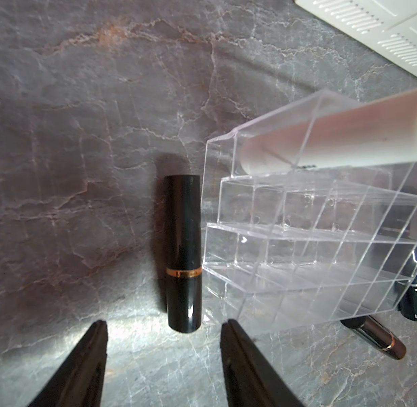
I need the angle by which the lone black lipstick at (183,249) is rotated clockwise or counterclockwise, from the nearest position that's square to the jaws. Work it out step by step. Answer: Ends: upper (182,174); lower (184,333)
Axis, lower to upper (right, down, forward): [-0.01, -1.00, -0.06]
Fingers: [-0.17, -0.46, 0.87]
Result: 1 degree counterclockwise.
